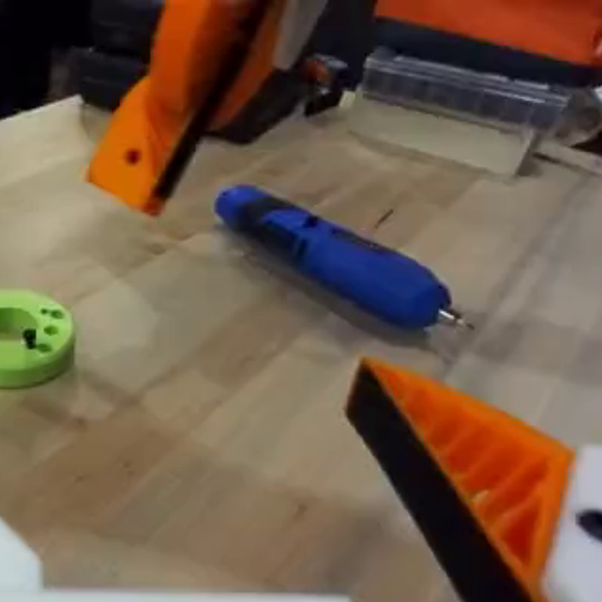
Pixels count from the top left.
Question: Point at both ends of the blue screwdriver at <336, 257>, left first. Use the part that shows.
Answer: <219, 195> and <467, 326>

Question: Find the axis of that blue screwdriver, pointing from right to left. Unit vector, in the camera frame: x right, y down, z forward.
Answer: (-0.73, -0.48, 0.49)

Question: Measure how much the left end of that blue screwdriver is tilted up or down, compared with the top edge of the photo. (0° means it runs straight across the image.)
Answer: 28 degrees up

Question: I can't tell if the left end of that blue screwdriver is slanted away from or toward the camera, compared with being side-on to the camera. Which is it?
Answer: away from the camera

